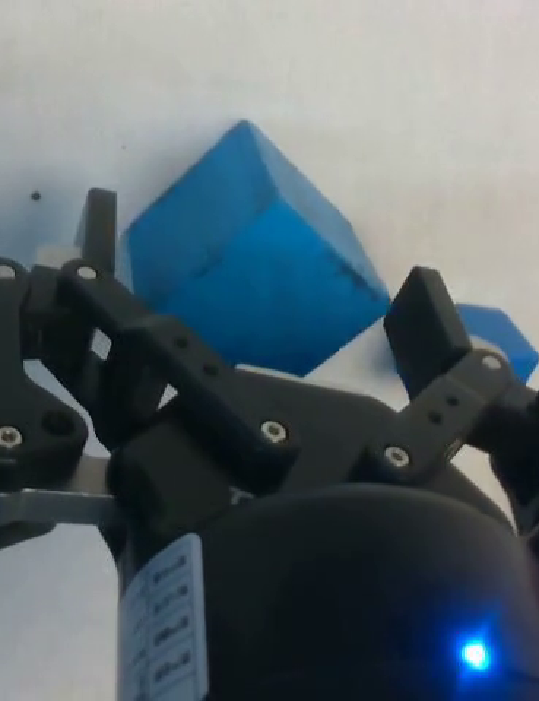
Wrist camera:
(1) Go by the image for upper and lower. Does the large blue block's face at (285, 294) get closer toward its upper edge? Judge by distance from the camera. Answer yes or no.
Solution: yes
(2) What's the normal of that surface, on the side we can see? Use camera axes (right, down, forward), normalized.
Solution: (0.21, 0.57, -0.79)
